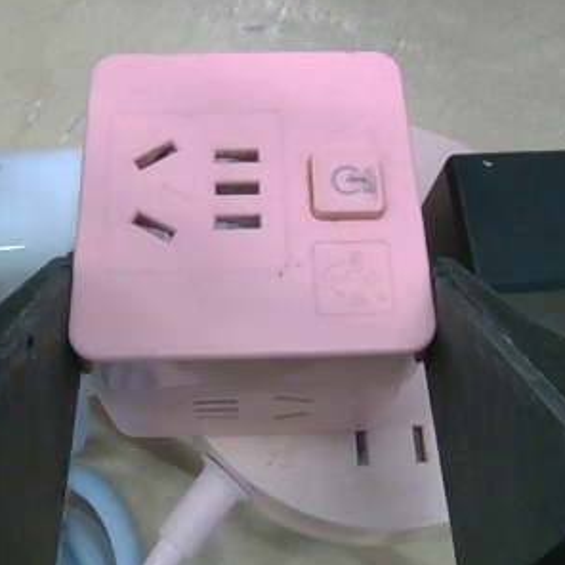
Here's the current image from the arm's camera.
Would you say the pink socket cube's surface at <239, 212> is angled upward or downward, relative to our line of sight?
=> Up.
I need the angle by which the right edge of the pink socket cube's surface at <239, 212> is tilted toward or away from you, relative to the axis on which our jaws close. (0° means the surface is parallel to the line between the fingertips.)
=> 0°.
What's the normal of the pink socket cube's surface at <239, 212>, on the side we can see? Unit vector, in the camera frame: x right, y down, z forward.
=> x=0.02, y=-0.35, z=-0.94
